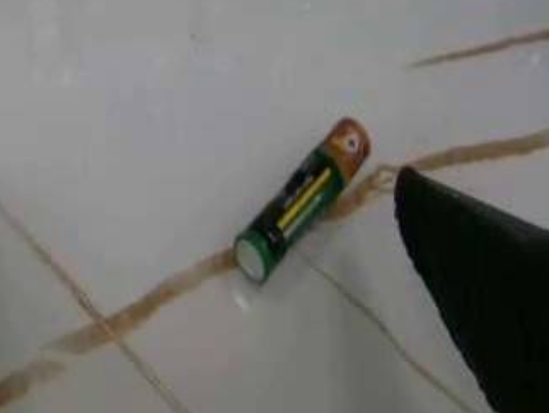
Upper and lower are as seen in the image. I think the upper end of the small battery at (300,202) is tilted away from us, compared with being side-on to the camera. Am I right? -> yes
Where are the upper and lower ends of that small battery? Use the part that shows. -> (364,131) and (240,268)
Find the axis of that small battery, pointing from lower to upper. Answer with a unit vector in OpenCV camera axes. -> x=0.61, y=-0.52, z=0.59
